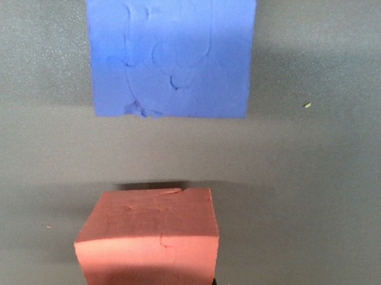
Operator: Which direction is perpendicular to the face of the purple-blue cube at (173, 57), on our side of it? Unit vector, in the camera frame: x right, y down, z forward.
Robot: x=0.08, y=0.19, z=-0.98
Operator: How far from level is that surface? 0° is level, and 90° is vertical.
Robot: 3°
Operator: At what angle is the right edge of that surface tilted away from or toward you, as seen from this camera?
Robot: away from me by 1°
